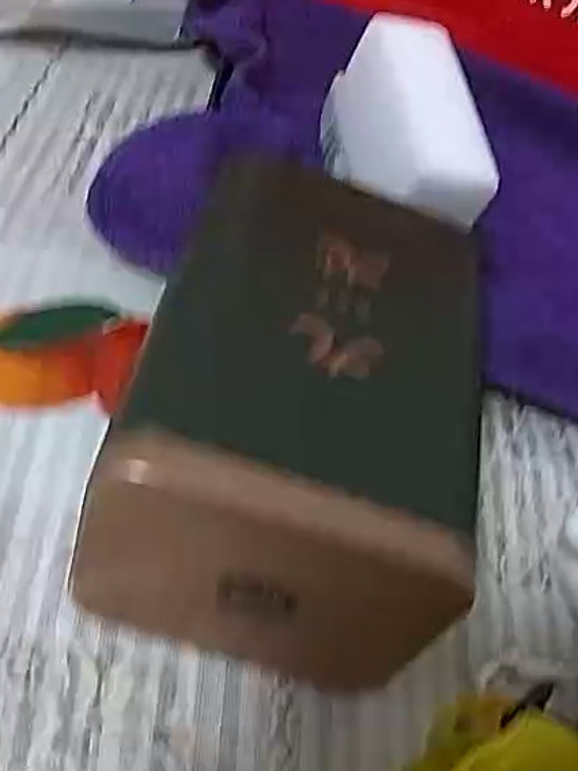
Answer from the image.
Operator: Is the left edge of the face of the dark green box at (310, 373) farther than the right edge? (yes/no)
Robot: No.
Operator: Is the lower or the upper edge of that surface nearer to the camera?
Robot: Lower.
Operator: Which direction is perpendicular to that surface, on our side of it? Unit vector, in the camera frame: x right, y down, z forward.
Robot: (0.30, -0.63, -0.71)
